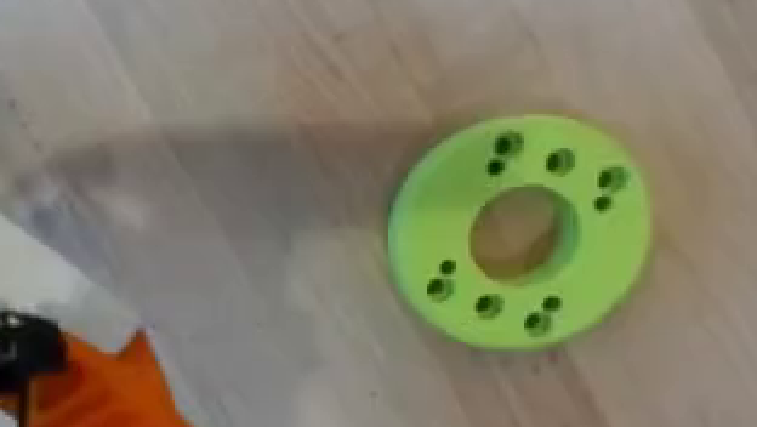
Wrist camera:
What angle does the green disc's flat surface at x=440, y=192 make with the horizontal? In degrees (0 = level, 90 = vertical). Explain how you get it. Normal (right, down, forward): x=0.19, y=0.00, z=-0.98
Up: x=0.22, y=0.02, z=-0.97
Result: 2 degrees
